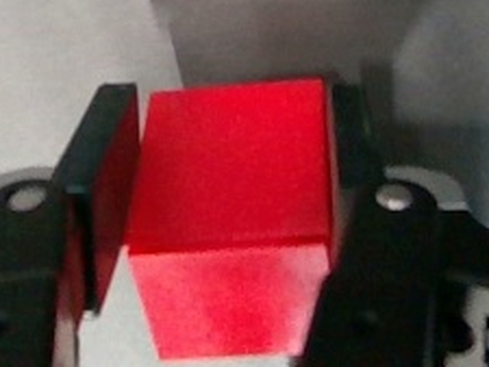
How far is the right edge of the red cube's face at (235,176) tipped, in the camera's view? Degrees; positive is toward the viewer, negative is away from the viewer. 5
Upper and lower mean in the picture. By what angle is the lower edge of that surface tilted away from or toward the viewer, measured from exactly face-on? Toward by 36 deg.
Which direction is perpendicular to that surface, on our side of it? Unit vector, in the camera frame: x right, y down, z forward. x=-0.07, y=-0.58, z=-0.81
